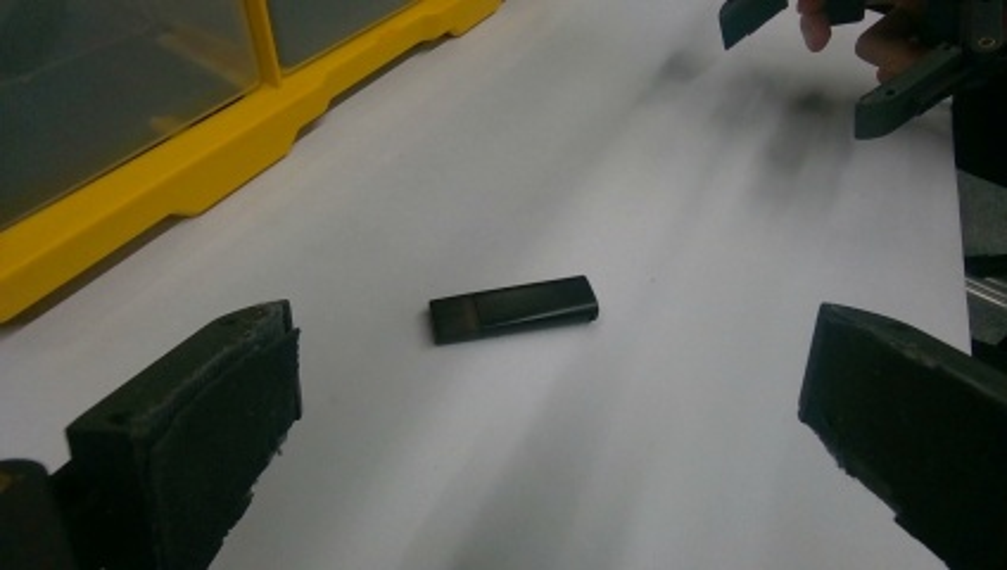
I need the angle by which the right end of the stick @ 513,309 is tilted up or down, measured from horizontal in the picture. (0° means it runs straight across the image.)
up by 10 degrees

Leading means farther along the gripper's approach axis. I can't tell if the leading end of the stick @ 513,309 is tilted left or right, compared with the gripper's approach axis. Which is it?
right

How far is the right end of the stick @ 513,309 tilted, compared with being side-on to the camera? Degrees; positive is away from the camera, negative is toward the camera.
15

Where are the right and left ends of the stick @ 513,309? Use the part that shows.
596,295 and 430,324

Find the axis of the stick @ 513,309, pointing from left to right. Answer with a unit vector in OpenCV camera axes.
(0.96, -0.16, 0.24)

